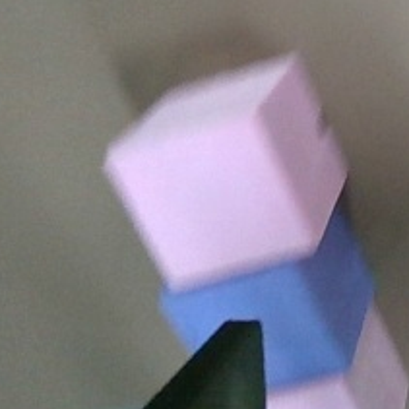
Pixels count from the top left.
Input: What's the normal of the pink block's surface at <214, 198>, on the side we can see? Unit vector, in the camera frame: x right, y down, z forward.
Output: x=-0.29, y=0.50, z=-0.81
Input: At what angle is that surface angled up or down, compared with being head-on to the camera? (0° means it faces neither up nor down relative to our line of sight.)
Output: 31 deg down.
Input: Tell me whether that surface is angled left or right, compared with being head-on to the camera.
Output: Left.
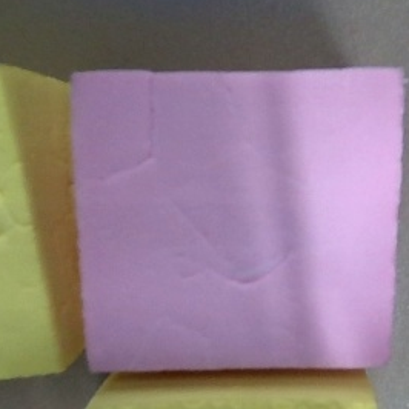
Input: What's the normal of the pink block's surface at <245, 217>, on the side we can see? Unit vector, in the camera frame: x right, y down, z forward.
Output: x=-0.11, y=0.05, z=-0.99
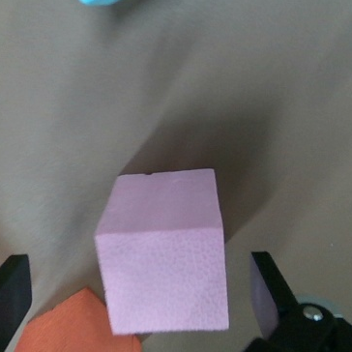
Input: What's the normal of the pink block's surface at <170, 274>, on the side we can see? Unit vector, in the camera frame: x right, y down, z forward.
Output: x=-0.03, y=0.43, z=-0.90
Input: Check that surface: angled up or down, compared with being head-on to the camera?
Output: Down.
